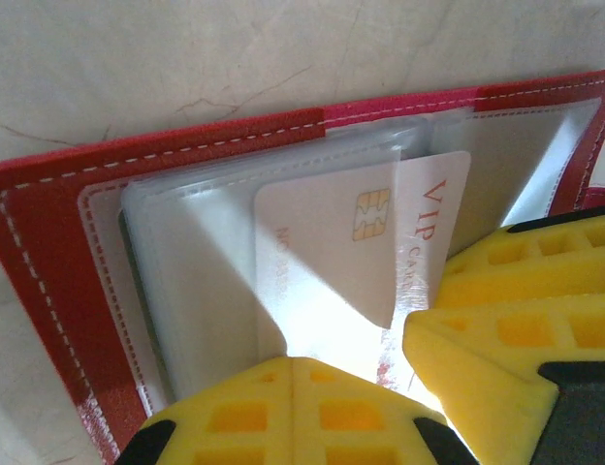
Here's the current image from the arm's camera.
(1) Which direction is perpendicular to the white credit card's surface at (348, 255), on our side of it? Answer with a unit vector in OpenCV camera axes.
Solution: [0.44, 0.43, -0.79]
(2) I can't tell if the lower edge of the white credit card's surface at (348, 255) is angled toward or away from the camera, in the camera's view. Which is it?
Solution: away
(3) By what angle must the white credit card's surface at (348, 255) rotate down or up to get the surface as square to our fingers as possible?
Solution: turn it up by 2 degrees
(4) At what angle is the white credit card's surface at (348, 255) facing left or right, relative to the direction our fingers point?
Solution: right by 24 degrees
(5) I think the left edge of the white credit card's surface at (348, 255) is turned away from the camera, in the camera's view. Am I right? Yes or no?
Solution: no
